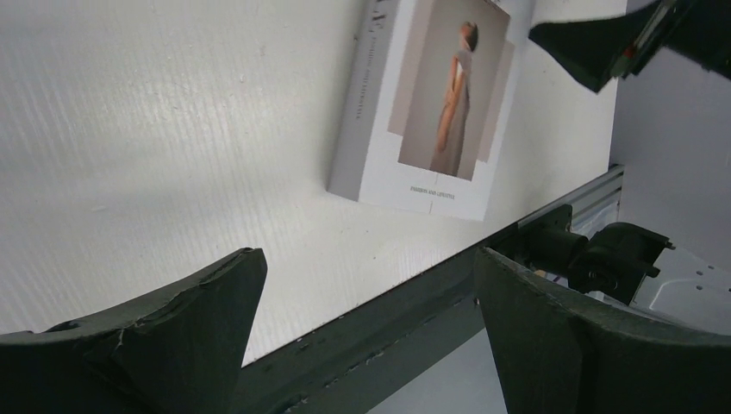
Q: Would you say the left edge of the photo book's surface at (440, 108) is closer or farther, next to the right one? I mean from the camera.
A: closer
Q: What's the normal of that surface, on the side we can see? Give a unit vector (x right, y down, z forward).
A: (0.57, 0.21, -0.80)
